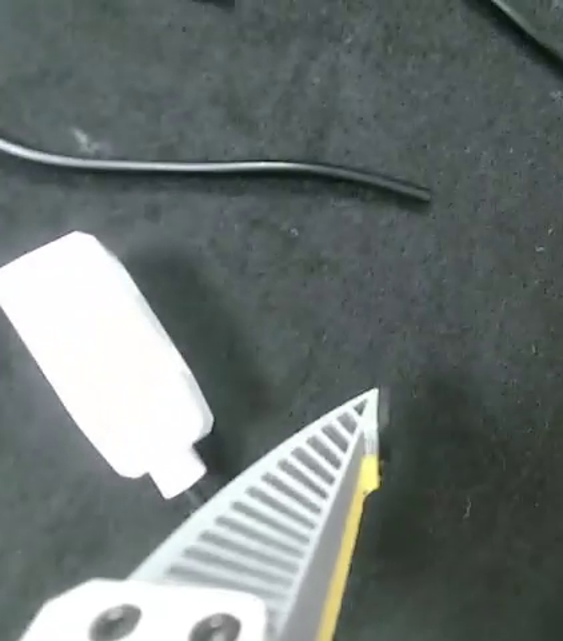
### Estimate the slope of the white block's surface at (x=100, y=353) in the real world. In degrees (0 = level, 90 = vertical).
7°

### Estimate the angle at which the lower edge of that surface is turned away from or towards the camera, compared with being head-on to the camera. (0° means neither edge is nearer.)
8° towards

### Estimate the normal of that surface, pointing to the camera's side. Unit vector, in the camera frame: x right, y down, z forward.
x=0.10, y=-0.18, z=-0.98

